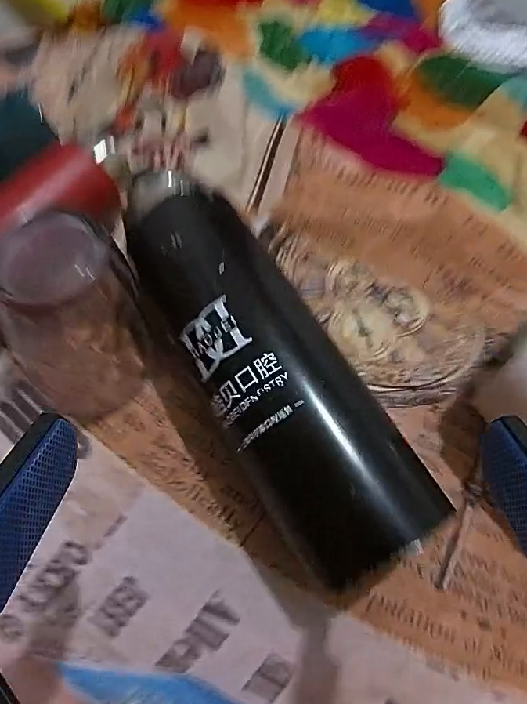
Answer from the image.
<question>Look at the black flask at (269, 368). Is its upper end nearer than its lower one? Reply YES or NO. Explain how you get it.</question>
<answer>Ends: upper (149, 169); lower (395, 560)
Axis, lower to upper (right, down, forward): [-0.50, -0.79, 0.34]
Result: NO</answer>
